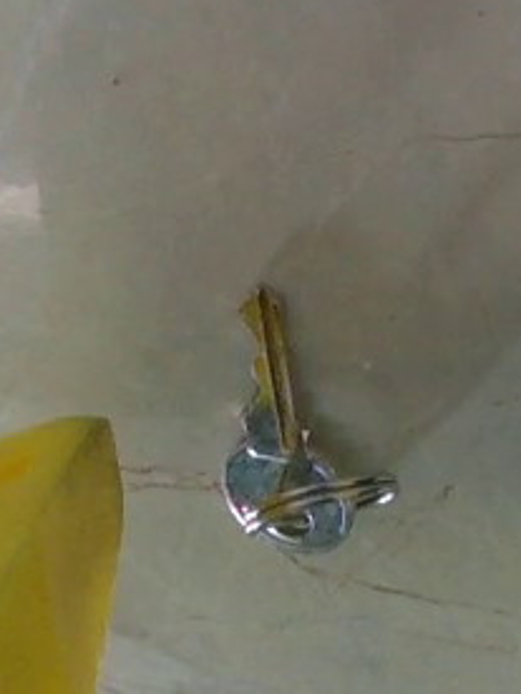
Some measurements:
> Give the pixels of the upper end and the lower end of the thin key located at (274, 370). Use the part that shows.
(258, 287) and (291, 456)
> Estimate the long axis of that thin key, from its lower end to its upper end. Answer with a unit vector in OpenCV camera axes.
x=-0.17, y=-0.79, z=-0.59
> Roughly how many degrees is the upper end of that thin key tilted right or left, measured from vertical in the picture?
11 deg left
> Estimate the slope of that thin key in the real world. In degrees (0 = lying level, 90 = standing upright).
0 deg
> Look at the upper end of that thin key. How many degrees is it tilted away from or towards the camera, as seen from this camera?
38 deg towards the camera
